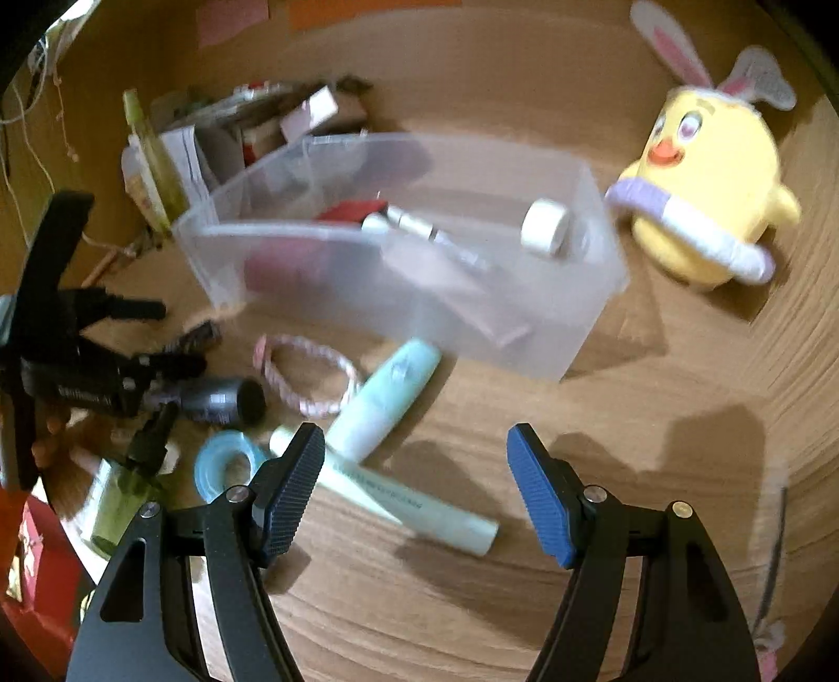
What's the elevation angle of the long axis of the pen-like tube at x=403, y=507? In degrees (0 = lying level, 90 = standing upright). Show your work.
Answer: Ends: left x=318, y=463; right x=492, y=542
Axis, right to left (right, down, forward): (-0.91, -0.32, 0.27)
Up: (-0.05, -0.64, -0.77)
Result: 2°
